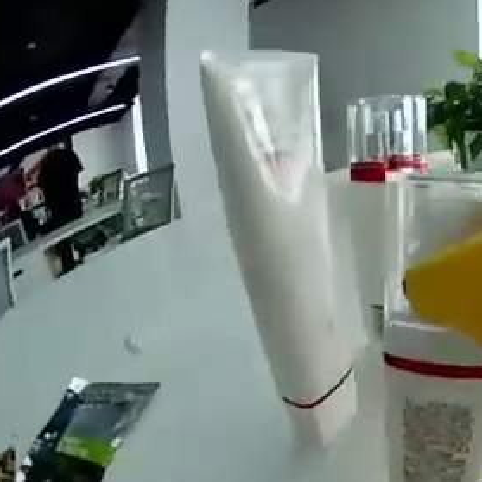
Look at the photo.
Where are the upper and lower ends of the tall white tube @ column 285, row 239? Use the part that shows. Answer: column 261, row 39 and column 337, row 437
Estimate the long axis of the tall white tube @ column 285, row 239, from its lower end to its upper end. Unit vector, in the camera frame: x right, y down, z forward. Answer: [-0.25, -0.95, -0.20]
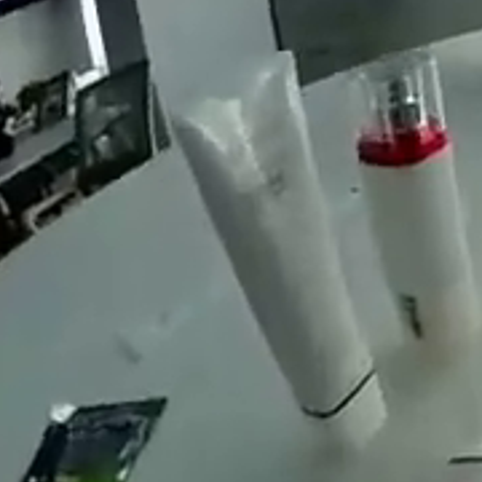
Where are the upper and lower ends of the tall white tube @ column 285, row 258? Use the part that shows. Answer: column 230, row 70 and column 359, row 442
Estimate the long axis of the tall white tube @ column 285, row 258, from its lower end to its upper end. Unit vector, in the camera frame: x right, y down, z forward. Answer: [-0.35, -0.87, -0.34]
